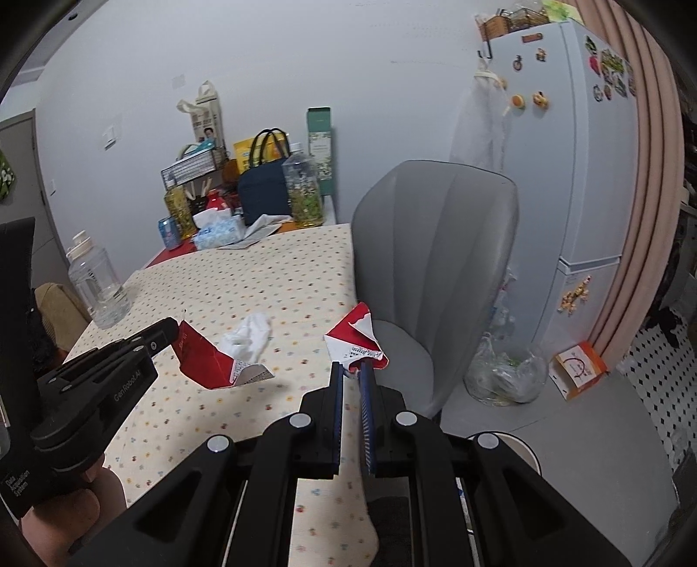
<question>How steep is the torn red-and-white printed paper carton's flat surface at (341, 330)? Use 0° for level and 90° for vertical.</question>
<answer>10°</answer>
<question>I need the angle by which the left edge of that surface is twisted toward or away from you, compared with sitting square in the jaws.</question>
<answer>3° away from me</answer>
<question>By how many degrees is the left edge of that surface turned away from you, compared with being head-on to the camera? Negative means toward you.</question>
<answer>5</answer>
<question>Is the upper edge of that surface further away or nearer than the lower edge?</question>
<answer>Further away</answer>
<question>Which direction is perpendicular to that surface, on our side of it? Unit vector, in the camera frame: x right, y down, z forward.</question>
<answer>(-0.05, -0.74, -0.67)</answer>
